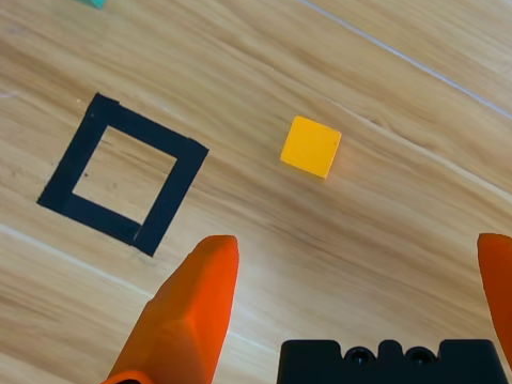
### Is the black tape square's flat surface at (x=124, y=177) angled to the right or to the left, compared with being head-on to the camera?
Left.

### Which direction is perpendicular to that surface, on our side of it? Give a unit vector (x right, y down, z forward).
[-0.07, -0.09, -0.99]

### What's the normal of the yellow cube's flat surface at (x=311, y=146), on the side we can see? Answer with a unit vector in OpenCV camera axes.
[-0.09, -0.09, -0.99]

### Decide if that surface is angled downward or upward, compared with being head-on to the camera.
Up.

